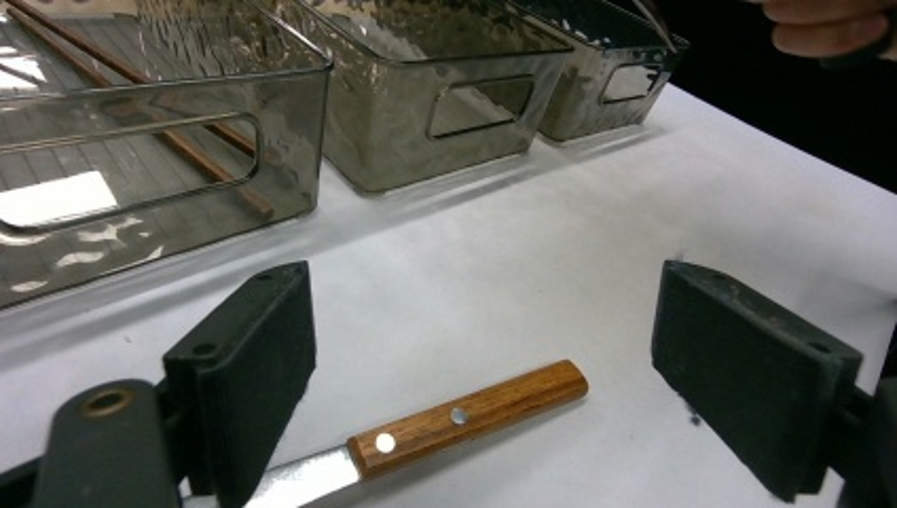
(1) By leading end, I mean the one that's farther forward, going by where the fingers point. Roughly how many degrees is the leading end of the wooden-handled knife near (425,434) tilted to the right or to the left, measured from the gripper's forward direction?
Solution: To the right by 59 degrees.
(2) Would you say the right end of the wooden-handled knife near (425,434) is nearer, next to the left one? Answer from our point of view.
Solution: No.
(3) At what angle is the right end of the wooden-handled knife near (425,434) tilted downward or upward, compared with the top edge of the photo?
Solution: Upward by 20 degrees.
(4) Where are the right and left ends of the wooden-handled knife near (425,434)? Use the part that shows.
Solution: (583,374) and (247,500)
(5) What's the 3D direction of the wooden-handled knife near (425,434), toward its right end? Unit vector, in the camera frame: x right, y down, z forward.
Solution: x=0.86, y=-0.14, z=0.50
